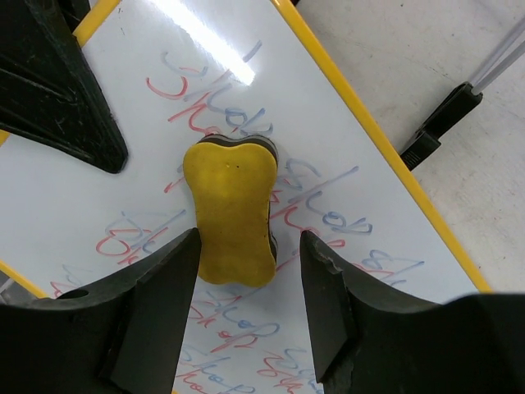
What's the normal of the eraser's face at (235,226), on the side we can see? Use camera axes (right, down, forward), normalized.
x=-0.12, y=0.37, z=-0.92

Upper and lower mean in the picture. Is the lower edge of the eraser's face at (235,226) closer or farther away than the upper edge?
farther away

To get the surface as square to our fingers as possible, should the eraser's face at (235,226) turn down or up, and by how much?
turn it down by 28 degrees

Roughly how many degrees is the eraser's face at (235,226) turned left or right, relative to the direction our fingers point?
left by 7 degrees

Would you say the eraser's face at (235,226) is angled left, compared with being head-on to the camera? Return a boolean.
true

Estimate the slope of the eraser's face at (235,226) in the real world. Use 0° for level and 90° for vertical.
22 degrees

